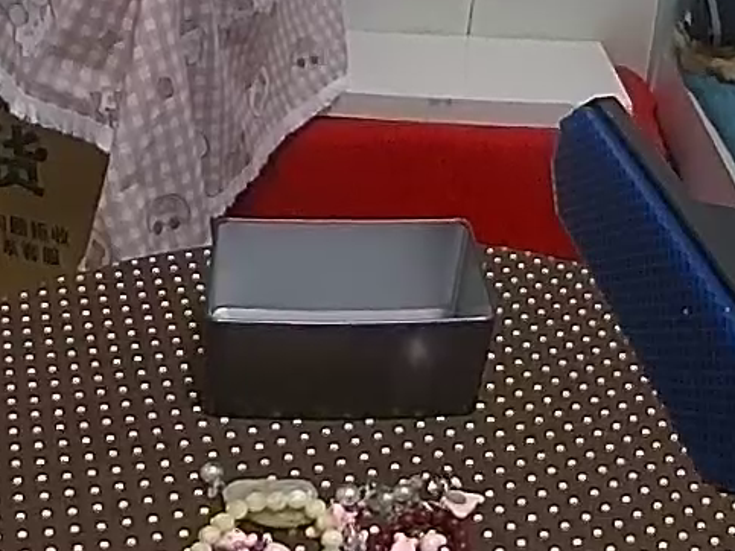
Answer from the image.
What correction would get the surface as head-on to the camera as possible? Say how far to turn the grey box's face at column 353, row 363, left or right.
turn it 5 degrees left
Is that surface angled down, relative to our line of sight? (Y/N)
Y
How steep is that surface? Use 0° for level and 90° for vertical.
90 degrees
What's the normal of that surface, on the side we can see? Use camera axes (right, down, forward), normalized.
[0.08, 0.59, -0.81]
